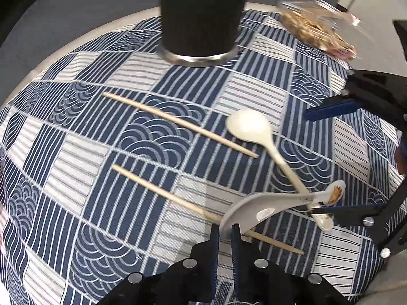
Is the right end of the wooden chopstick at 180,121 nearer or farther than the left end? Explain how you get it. Ends: right 257,157; left 102,93
Axis, left to right (right, down, forward): x=0.89, y=0.43, z=-0.15
Result: nearer
